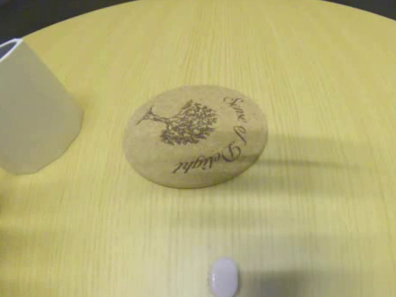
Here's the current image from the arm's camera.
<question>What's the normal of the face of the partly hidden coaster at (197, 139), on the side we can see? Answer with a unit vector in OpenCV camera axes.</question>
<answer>[-0.11, -0.57, -0.82]</answer>
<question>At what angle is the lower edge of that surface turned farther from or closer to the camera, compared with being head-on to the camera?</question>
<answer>closer by 37°</answer>
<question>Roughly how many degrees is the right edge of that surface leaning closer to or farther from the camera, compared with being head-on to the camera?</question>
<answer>closer by 8°</answer>
